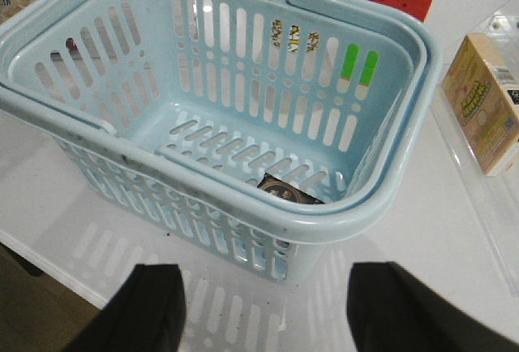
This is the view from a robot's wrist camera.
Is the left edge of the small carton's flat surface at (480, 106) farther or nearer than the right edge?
Farther
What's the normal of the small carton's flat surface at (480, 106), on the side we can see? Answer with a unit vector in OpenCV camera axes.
[-1.00, 0.04, -0.08]
